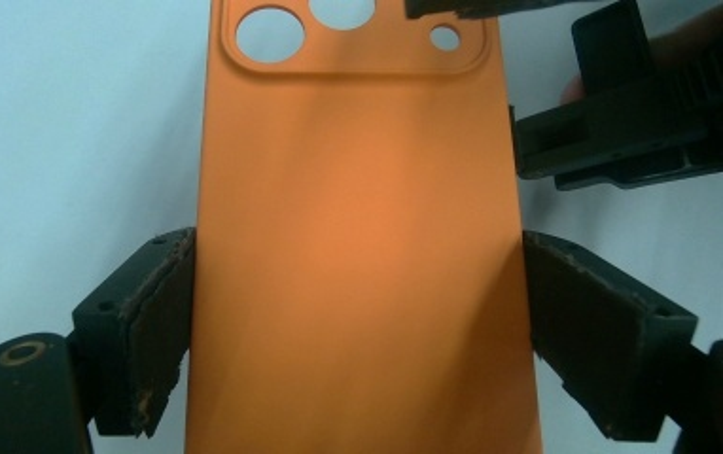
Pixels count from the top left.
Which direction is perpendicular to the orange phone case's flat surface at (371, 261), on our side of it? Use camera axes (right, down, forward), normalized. x=0.12, y=-0.15, z=-0.98
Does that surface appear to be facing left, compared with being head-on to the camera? no
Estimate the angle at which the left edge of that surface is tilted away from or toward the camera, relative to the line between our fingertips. 2° toward
